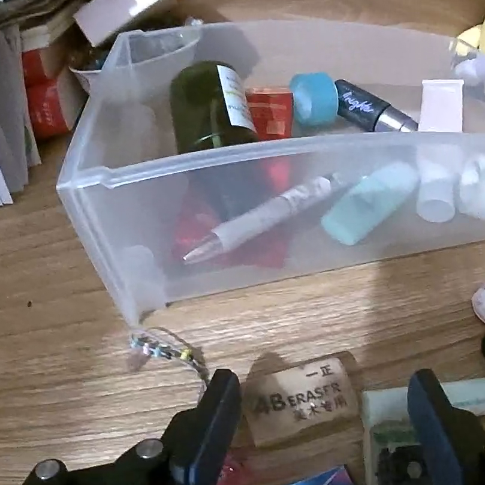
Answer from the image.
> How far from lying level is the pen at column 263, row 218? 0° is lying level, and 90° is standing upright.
27°
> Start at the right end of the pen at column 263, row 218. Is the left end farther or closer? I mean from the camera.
farther
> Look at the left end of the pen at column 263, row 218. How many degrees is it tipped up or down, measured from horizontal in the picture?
down by 28°
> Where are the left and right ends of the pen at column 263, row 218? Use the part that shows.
column 184, row 261 and column 344, row 177
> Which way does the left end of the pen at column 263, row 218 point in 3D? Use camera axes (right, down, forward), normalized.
[-0.85, 0.45, 0.25]
